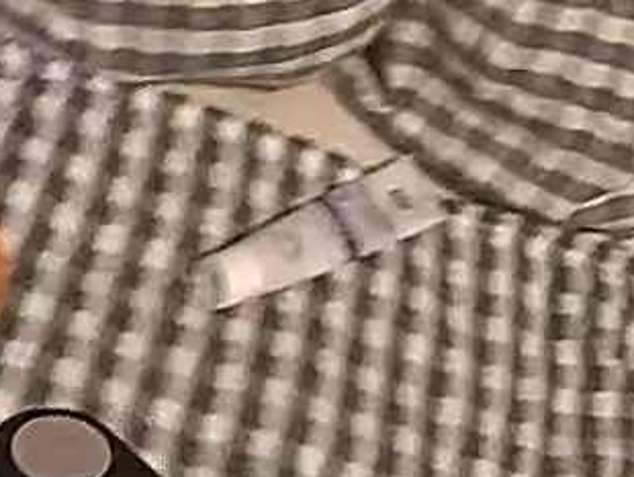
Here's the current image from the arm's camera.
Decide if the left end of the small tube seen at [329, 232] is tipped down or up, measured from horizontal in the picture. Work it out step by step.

Ends: left [209, 281]; right [446, 178]
Result: down

